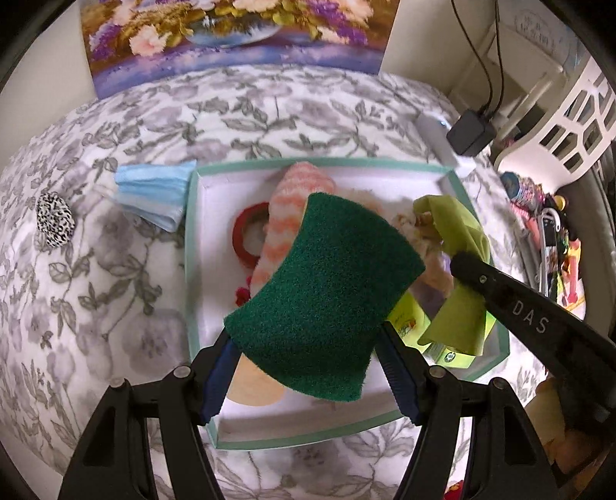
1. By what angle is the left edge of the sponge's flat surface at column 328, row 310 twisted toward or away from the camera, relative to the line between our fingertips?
toward by 6 deg
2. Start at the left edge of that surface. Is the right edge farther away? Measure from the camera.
yes
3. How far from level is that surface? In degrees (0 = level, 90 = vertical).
7 deg
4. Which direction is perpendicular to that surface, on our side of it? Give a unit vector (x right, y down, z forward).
[0.12, -0.26, -0.96]
